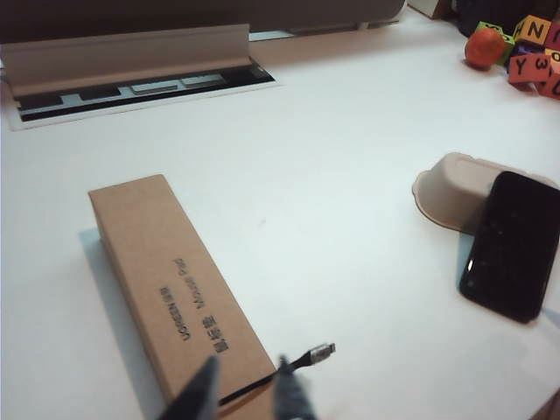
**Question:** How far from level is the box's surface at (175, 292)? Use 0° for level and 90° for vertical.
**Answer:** 1 degree

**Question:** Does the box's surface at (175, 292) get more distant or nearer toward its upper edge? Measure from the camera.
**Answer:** More distant

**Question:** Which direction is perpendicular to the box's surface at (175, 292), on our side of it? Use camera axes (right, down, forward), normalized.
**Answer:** x=0.14, y=-0.69, z=-0.71

